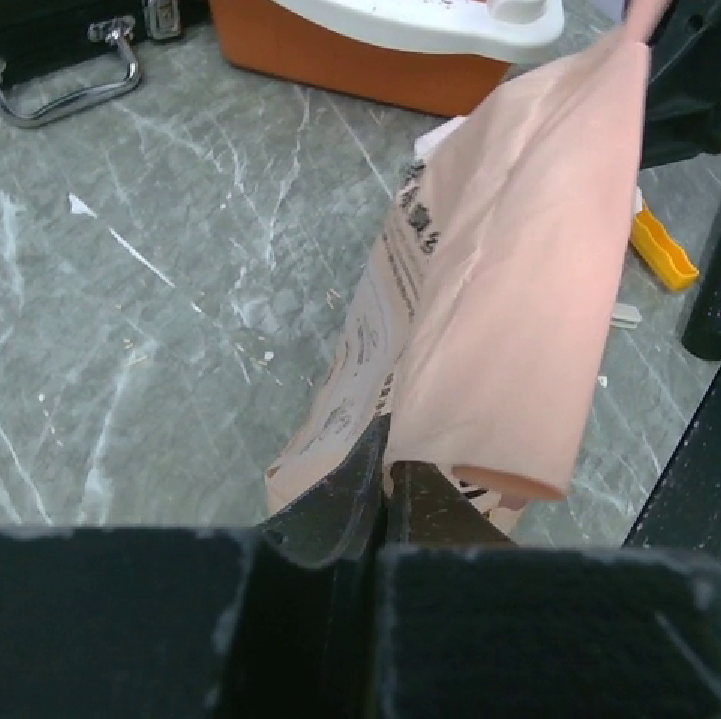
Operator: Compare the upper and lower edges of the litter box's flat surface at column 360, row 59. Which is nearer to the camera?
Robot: Upper
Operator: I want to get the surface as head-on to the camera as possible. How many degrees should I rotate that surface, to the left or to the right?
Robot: Turn it right by 8 degrees
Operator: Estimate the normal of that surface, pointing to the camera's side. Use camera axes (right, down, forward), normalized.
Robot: (-0.08, 0.96, -0.26)
